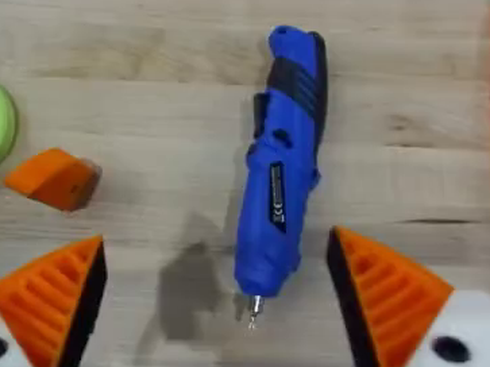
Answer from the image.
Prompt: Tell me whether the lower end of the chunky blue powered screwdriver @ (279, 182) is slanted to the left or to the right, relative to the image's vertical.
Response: To the left.

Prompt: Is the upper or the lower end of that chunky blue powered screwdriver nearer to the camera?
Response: The lower end.

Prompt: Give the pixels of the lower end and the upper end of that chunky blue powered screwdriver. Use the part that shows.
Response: (250, 327) and (310, 29)

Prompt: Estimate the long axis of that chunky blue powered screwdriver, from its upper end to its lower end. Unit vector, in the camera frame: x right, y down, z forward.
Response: [-0.20, 0.95, -0.22]

